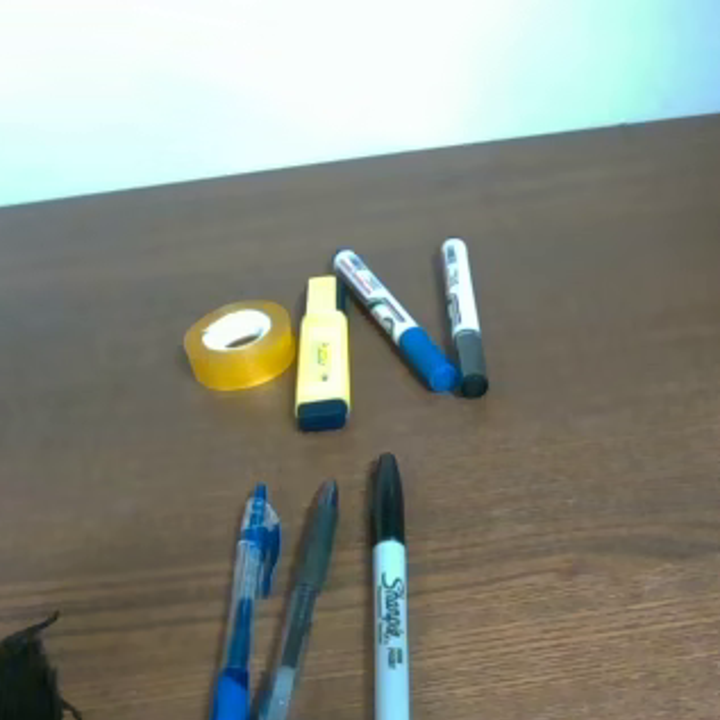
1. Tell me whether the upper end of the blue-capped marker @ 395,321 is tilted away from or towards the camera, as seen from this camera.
Away
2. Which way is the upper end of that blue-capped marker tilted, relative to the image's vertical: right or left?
Left
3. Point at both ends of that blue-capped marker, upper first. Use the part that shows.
338,251 and 451,389
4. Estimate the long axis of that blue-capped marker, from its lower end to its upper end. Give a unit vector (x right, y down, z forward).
[-0.39, -0.55, 0.74]
